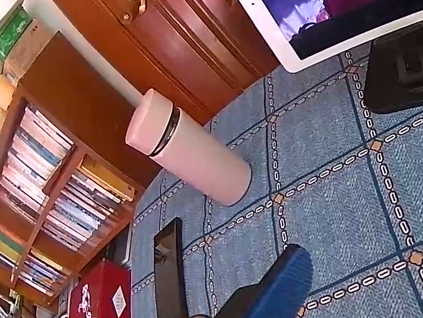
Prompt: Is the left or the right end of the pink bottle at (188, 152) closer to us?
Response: The left end

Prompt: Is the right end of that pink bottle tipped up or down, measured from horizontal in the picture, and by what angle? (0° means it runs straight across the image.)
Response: Down by 37 deg

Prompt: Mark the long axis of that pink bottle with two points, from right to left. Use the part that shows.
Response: (246, 193) and (134, 108)

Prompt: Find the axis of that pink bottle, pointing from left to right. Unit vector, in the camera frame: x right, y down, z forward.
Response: x=0.72, y=0.49, z=0.50

